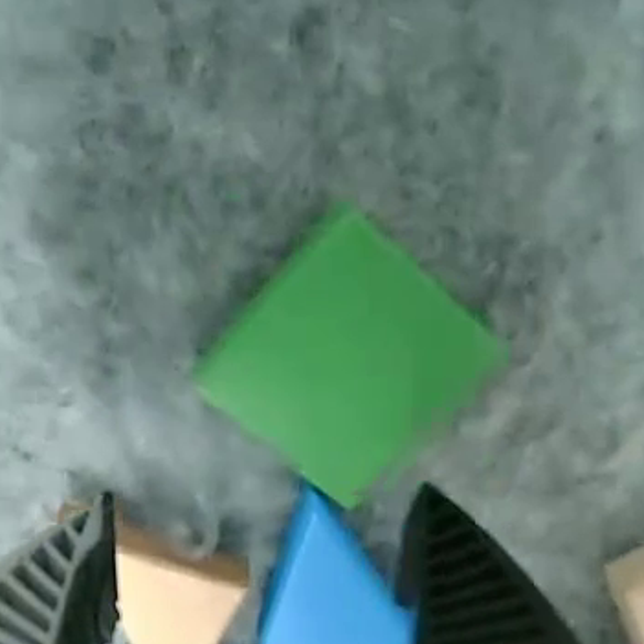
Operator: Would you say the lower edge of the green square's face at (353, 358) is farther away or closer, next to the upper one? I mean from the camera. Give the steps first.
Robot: Normal (right, down, forward): [0.18, 0.25, -0.95]
Result: Farther away
